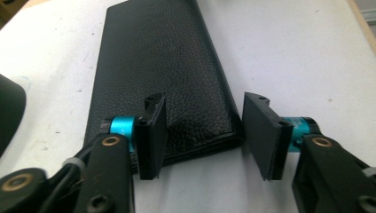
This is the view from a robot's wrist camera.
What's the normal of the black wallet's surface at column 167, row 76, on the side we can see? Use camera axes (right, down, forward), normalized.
[-0.26, -0.50, -0.83]
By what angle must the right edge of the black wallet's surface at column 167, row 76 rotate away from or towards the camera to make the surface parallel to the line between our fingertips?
Turn it 15° away from the camera.
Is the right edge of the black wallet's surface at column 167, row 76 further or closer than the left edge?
Closer.
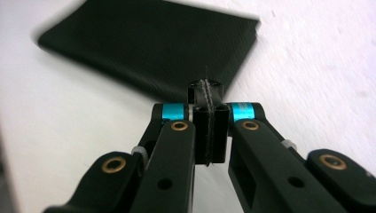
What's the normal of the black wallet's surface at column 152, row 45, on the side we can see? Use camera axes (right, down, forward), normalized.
[-0.13, -0.48, -0.87]
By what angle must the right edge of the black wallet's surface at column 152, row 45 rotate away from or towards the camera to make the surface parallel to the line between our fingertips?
Turn it 8° away from the camera.
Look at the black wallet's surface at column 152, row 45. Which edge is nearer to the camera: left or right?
Right.
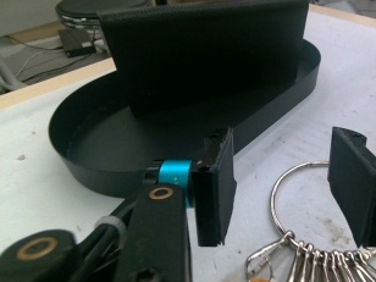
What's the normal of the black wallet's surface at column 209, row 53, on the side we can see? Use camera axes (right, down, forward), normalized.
[0.24, 0.65, -0.72]
